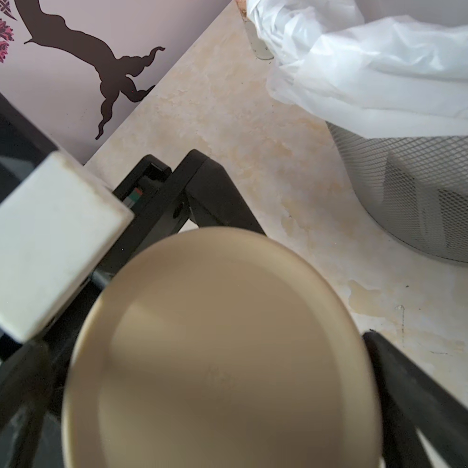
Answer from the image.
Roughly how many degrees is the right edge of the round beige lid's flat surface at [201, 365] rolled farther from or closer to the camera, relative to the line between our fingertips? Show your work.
Normal (right, down, forward): [0.00, -0.20, -0.98]
Line between the fingertips: [1.00, 0.00, 0.09]
Result: closer to the camera by 5 degrees
